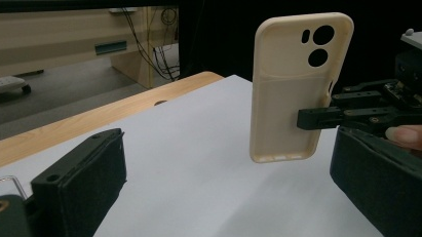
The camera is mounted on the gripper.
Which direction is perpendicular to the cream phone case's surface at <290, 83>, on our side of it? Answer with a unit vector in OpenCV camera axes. x=0.07, y=0.57, z=-0.82
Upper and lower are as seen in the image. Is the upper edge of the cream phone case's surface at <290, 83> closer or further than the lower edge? Closer.
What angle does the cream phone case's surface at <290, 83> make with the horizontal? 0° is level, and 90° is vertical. 89°.
